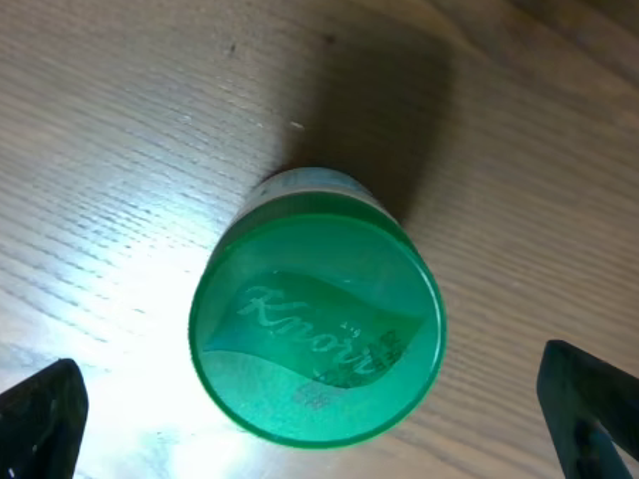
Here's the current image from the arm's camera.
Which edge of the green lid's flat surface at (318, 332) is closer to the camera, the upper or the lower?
upper

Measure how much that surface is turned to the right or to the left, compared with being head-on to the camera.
right by 4 degrees

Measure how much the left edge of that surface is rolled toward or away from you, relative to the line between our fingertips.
toward by 2 degrees

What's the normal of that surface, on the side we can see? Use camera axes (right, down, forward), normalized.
(0.07, 0.19, -0.98)

